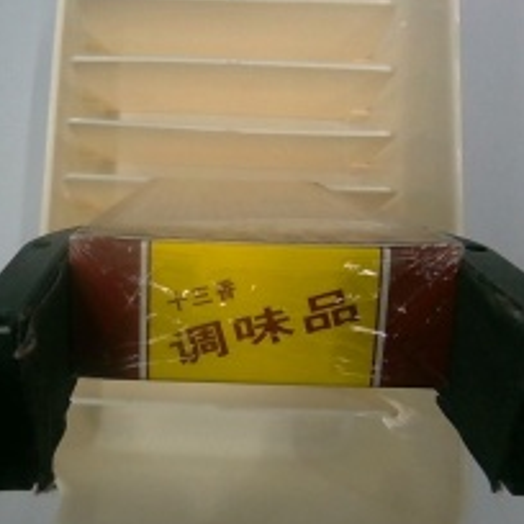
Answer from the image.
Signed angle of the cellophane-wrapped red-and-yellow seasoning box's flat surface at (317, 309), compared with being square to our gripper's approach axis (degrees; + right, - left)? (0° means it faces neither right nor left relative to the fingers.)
1

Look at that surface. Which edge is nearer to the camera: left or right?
the left edge

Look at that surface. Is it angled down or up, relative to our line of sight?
down

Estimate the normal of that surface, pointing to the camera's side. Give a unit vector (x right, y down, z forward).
x=0.14, y=0.23, z=-0.96

